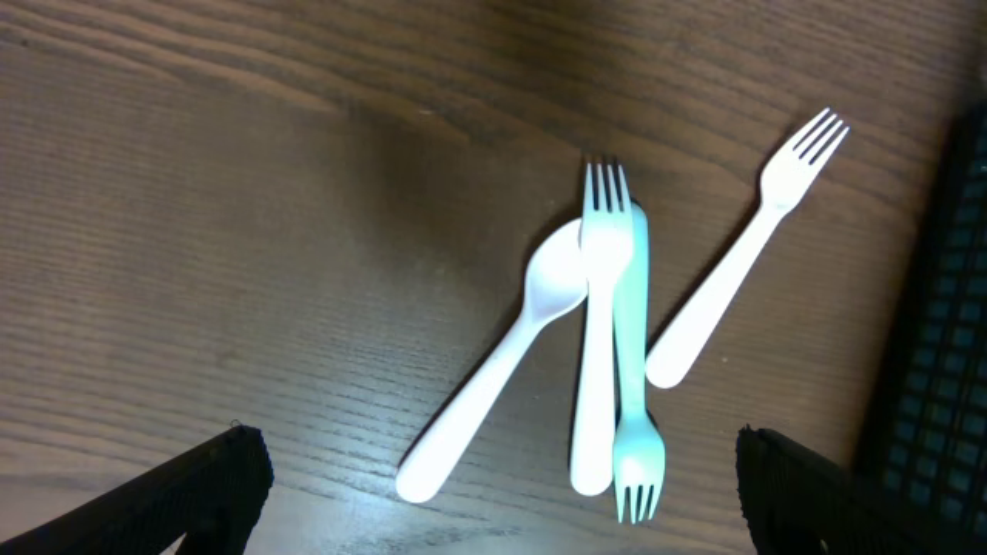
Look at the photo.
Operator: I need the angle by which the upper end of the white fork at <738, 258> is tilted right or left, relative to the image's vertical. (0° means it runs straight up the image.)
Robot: 33 degrees right
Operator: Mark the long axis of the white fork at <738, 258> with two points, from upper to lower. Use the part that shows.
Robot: <834, 111> and <655, 385>
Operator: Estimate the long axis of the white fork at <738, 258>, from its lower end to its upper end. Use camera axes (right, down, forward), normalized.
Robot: [0.57, -0.82, 0.05]
